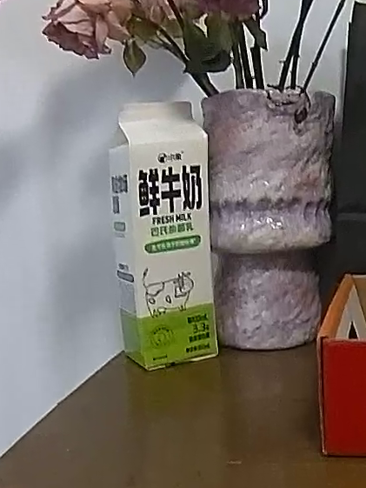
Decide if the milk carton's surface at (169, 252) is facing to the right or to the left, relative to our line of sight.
Right
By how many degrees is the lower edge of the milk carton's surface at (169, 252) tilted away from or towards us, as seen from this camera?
4° away
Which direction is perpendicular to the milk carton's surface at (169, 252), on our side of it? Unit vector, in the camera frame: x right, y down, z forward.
x=0.33, y=0.06, z=-0.94
